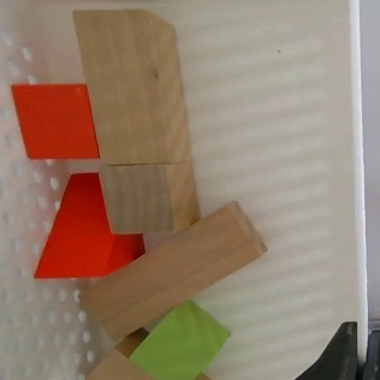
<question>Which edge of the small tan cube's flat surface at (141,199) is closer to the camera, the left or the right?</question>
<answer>right</answer>
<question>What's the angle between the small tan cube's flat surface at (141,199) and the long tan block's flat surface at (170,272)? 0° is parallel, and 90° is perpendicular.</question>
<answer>4 deg</answer>
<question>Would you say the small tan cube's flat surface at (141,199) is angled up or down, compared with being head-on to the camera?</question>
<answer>down</answer>
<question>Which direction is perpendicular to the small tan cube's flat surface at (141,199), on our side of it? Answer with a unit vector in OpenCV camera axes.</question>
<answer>(-0.38, 0.15, -0.91)</answer>
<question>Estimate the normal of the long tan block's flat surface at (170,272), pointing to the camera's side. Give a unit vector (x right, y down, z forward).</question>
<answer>(-0.37, 0.09, -0.93)</answer>
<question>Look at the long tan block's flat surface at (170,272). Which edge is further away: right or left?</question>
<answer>left</answer>
